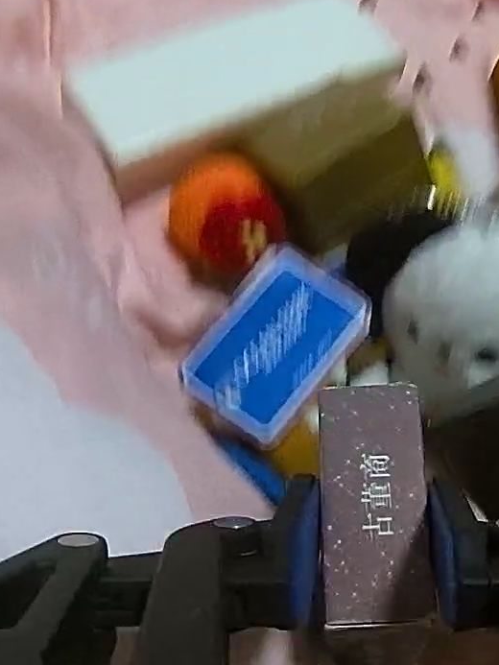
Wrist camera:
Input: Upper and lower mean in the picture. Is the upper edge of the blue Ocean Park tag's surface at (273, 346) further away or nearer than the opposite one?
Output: further away
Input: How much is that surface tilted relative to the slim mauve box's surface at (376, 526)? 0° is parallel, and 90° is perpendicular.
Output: 10°
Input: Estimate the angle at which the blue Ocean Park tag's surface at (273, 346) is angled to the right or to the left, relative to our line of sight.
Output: 2° to the right
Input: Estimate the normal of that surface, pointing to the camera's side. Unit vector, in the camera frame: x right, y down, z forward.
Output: x=0.00, y=-0.44, z=-0.90
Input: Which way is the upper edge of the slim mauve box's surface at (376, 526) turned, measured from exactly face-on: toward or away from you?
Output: away from me
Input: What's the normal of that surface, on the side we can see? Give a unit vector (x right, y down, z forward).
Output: x=-0.11, y=-0.54, z=-0.84
